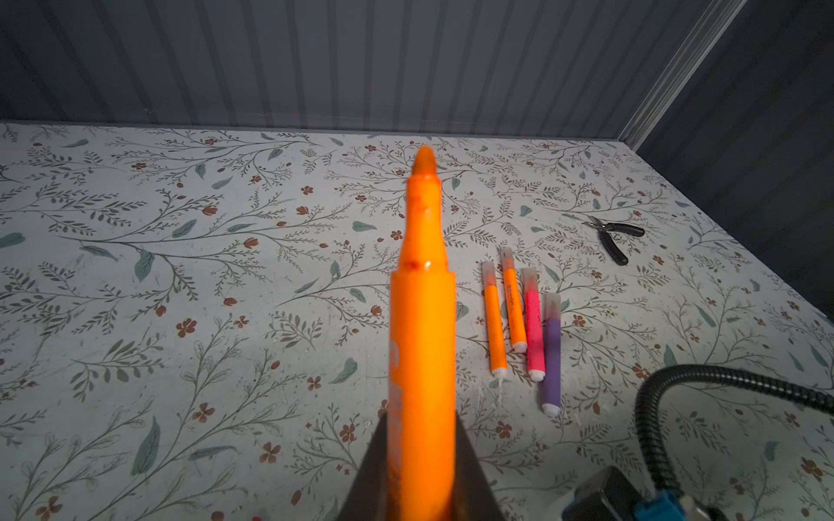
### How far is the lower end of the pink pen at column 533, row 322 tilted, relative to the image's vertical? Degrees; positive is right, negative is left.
4

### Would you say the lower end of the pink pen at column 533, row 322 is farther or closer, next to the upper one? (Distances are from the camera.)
Closer.

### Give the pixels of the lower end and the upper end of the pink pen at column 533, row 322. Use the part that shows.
column 537, row 381 and column 529, row 267

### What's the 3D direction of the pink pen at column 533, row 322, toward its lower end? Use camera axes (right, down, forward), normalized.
[-0.21, 0.71, -0.67]

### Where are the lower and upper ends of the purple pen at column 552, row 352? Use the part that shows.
column 551, row 416 and column 554, row 293

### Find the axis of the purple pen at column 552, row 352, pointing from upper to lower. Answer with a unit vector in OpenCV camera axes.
[-0.33, 0.67, -0.66]

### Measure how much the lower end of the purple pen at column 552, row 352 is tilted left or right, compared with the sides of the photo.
Left by 1°.

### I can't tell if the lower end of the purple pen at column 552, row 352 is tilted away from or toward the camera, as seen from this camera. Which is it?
Toward the camera.

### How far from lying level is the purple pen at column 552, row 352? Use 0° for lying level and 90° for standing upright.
1°.

